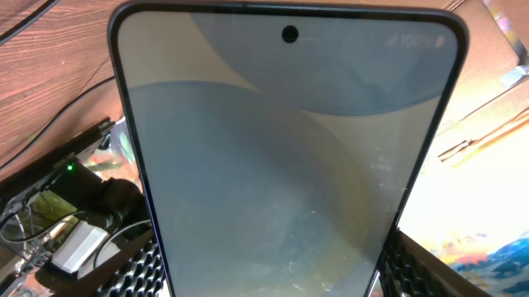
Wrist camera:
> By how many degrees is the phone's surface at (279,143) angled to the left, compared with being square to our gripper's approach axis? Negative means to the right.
1
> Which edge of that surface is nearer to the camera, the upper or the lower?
the upper edge
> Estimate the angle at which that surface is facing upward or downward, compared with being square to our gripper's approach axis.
1° downward
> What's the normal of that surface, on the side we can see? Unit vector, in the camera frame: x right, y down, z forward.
[-0.03, 0.46, -0.89]
